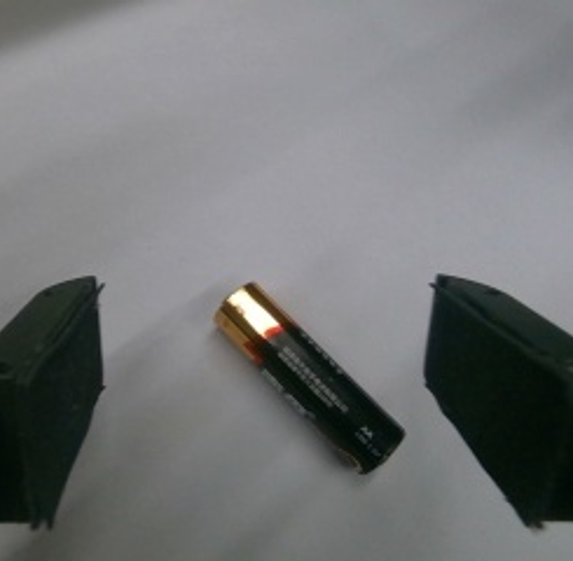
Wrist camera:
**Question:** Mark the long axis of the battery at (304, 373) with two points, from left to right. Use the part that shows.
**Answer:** (228, 297) and (388, 457)

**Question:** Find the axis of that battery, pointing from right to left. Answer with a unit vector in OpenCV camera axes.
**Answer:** [-0.71, -0.68, 0.16]

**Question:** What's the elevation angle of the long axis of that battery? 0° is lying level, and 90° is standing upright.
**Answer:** 0 degrees

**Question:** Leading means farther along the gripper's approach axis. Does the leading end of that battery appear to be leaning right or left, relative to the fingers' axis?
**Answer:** left

